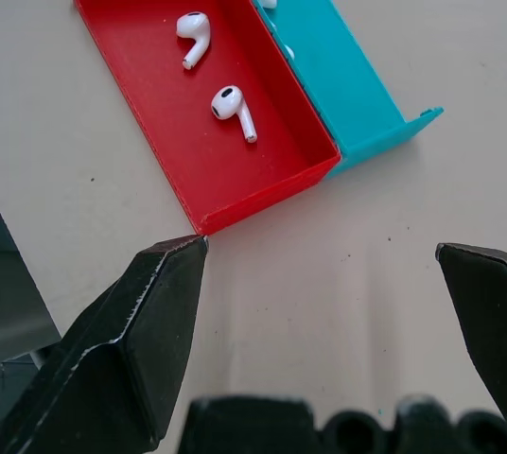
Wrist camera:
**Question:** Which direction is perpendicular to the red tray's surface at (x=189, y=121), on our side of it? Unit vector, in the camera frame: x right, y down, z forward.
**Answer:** [0.17, -0.28, -0.94]

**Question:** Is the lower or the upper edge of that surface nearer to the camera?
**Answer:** The lower edge.

